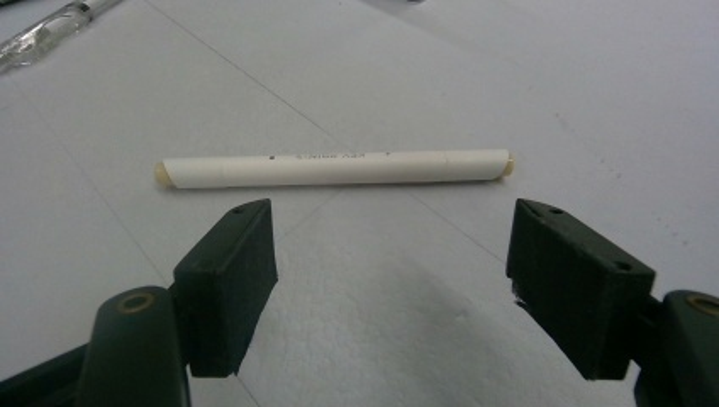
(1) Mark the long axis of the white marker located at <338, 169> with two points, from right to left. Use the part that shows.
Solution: <512, 164> and <155, 175>
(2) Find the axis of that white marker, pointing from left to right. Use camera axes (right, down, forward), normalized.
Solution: [1.00, -0.03, 0.01]
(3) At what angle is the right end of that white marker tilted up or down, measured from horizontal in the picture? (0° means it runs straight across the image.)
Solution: up by 2 degrees
